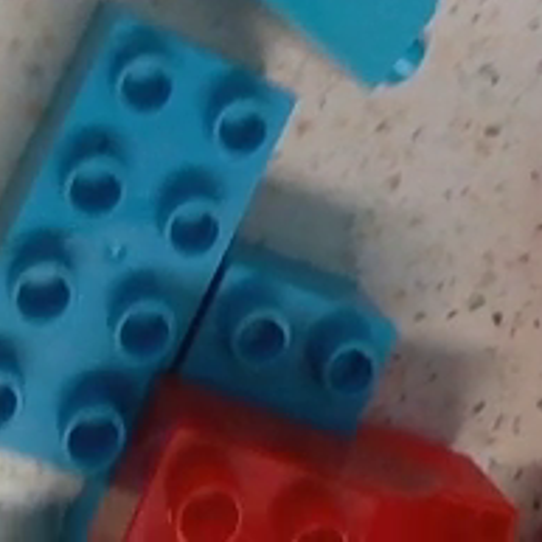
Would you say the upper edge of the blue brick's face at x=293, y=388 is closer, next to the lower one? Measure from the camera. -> Yes
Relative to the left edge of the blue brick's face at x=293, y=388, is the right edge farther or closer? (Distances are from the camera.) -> Farther
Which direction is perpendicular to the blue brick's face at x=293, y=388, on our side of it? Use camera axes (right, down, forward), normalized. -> x=0.29, y=0.31, z=-0.90
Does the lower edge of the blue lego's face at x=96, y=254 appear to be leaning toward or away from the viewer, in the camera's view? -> Away
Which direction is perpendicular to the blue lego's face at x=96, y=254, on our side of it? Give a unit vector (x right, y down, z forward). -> x=0.27, y=0.32, z=-0.91
